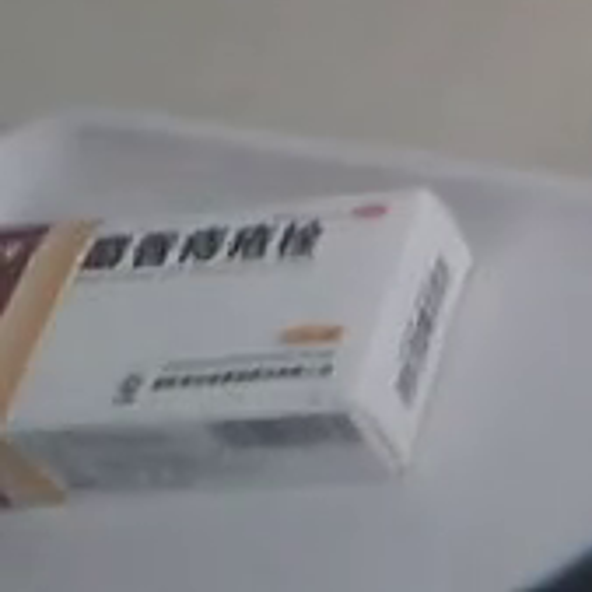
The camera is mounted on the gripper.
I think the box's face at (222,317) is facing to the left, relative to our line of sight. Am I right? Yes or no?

Yes

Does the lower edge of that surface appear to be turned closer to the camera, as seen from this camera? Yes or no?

Yes

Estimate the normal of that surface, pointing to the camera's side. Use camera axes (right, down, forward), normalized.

[-0.39, -0.58, -0.72]

